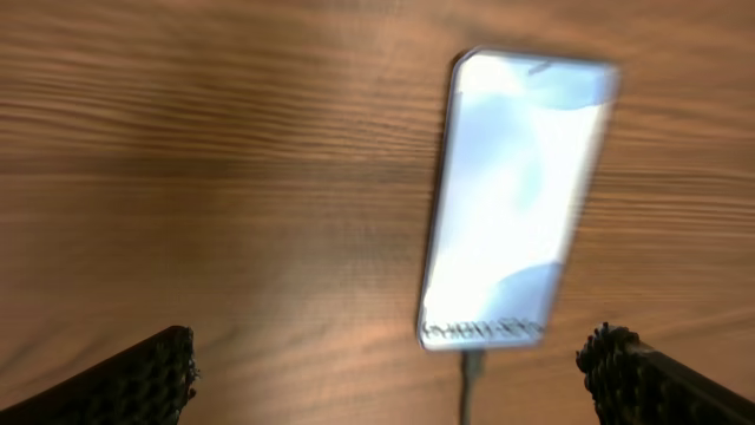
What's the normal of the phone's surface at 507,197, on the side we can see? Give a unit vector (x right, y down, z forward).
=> x=0.13, y=0.37, z=-0.92
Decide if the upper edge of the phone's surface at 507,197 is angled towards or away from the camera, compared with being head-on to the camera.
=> towards
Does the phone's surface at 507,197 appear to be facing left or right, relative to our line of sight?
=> right
